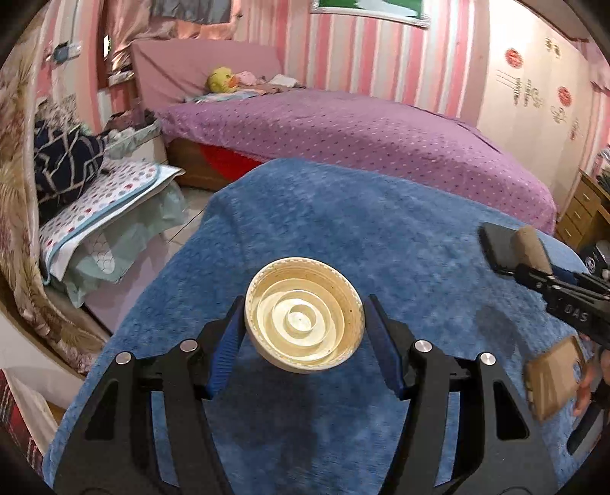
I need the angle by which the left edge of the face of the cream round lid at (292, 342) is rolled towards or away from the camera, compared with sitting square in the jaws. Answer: Towards by 13°.
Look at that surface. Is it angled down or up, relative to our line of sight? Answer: Up.
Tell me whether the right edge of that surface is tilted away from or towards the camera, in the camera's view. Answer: Away.
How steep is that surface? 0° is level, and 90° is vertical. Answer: 11°.
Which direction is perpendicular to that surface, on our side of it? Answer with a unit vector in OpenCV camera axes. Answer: [0.24, -0.62, -0.74]
